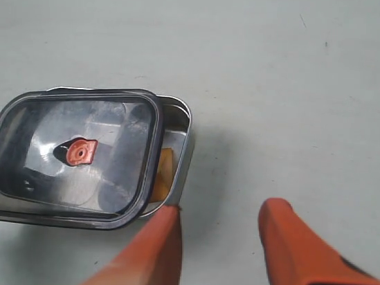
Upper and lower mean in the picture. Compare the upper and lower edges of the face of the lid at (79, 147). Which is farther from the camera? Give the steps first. Normal (right, down, forward): [-0.23, -0.48, -0.85]
Result: the upper edge
